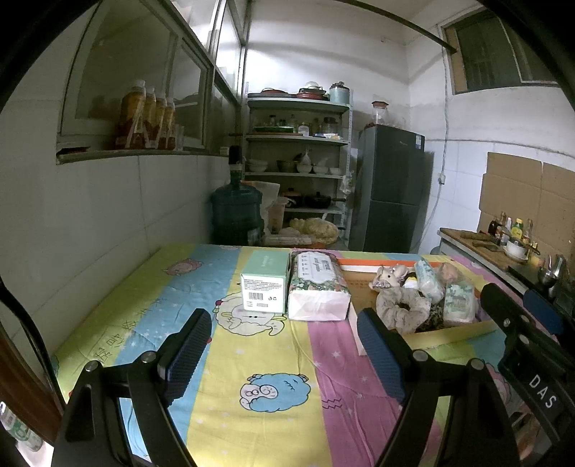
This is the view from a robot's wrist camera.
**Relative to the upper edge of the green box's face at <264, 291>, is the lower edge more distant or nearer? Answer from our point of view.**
more distant

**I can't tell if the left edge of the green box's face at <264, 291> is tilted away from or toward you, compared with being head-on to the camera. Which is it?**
away from me

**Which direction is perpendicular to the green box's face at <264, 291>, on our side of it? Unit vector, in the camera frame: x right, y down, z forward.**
[-0.11, 0.27, -0.96]

